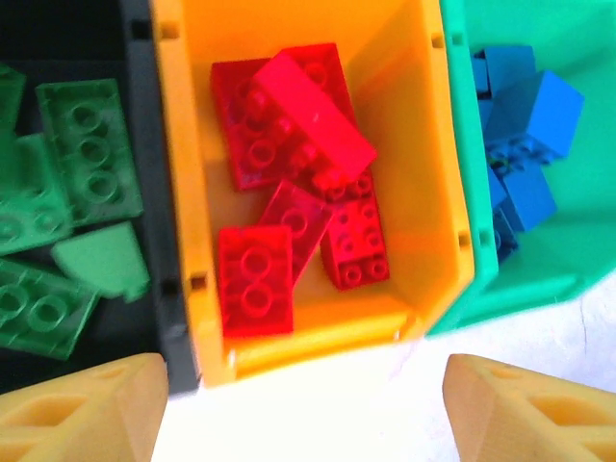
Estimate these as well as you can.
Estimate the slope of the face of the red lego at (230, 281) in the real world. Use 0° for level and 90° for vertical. 9°
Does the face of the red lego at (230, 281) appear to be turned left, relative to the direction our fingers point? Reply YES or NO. NO
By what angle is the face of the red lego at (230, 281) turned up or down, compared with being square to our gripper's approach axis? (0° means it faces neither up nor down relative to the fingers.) up by 28°
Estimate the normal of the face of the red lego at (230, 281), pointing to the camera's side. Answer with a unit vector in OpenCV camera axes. x=0.17, y=-0.04, z=-0.98
